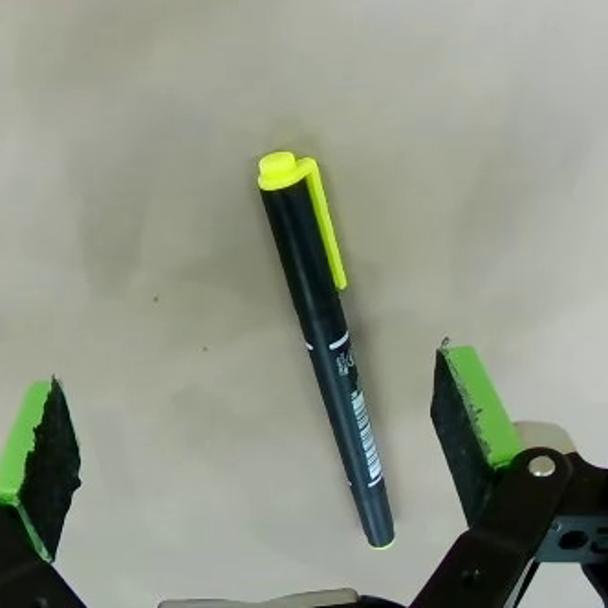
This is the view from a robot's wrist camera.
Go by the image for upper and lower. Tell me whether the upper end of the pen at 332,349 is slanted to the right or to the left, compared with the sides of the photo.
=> to the left
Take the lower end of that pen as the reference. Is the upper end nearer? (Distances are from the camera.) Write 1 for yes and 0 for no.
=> 1
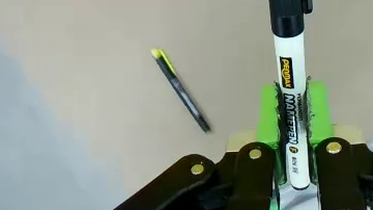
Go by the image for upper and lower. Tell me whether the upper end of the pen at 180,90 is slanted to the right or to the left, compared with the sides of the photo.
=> to the left
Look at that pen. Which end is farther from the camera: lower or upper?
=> the lower end
